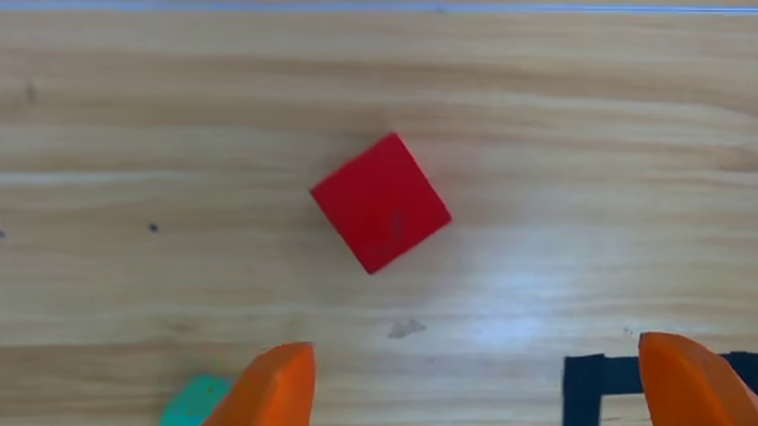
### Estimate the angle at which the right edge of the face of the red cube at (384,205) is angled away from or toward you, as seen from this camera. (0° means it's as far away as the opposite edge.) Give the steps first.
Normal (right, down, forward): (-0.06, 0.11, -0.99)
Result: 3° toward

